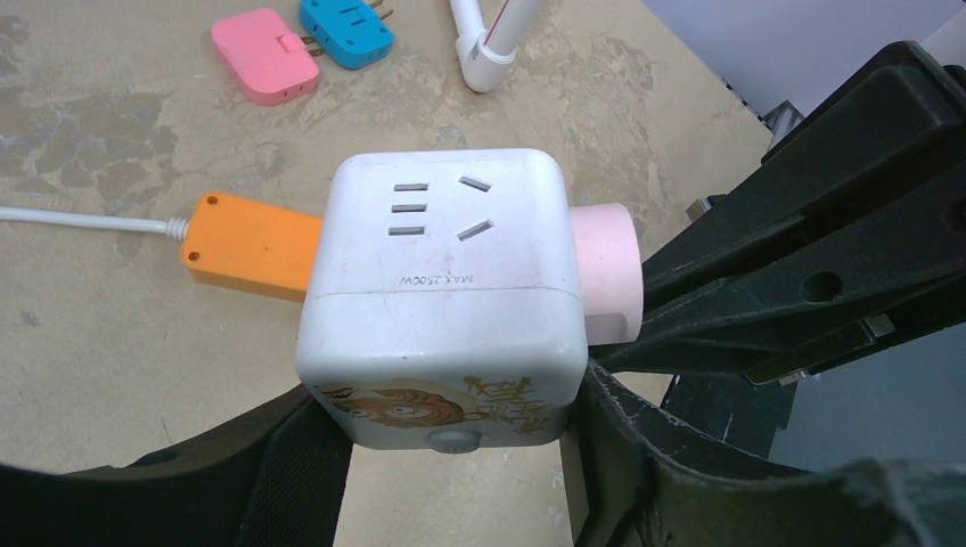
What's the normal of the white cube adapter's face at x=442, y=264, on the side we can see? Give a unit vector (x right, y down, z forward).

x=-0.01, y=-0.56, z=-0.83

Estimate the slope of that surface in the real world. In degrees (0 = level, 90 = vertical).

27°

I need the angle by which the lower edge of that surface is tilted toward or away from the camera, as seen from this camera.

35° toward the camera

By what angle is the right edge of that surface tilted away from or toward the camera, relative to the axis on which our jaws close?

1° toward the camera

